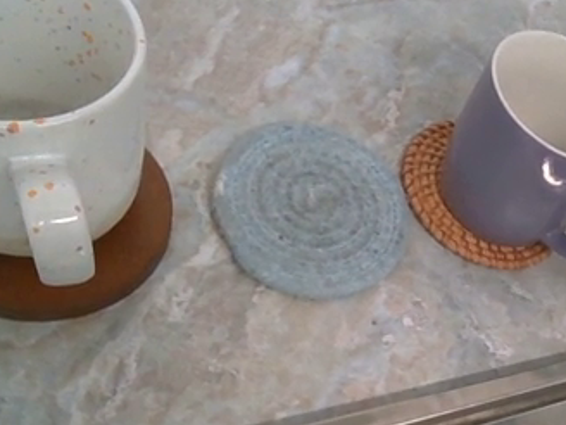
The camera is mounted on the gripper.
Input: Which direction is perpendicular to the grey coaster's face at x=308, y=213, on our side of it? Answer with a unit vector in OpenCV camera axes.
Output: (0.18, -0.56, -0.81)
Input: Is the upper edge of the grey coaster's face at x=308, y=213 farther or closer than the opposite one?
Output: farther
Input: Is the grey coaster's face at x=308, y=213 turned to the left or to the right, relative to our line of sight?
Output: right
